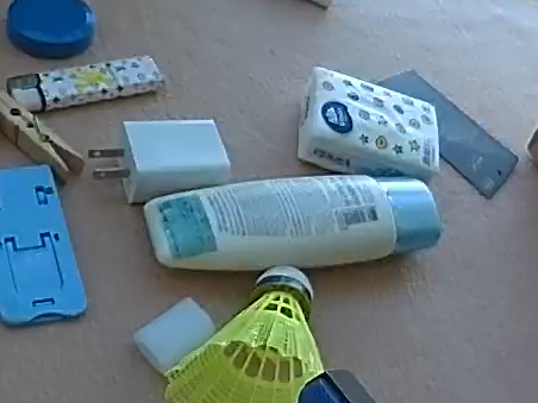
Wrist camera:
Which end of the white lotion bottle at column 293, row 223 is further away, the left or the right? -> right
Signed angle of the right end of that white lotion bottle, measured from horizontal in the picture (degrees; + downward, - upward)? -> -4
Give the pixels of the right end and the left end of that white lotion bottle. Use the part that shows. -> column 440, row 212 and column 145, row 232
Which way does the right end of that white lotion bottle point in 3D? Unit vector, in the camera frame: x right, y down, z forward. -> [0.93, -0.04, 0.36]
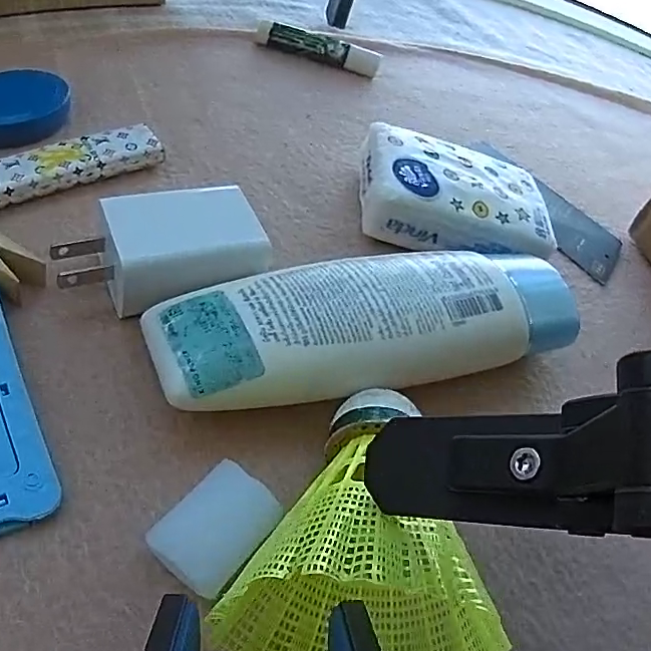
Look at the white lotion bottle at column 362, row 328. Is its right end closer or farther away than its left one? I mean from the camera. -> farther away
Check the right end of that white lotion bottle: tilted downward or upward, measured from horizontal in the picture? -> up
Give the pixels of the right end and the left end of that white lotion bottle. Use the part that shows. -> column 576, row 302 and column 147, row 363
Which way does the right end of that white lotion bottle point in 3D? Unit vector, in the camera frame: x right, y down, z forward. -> [0.91, -0.14, 0.39]
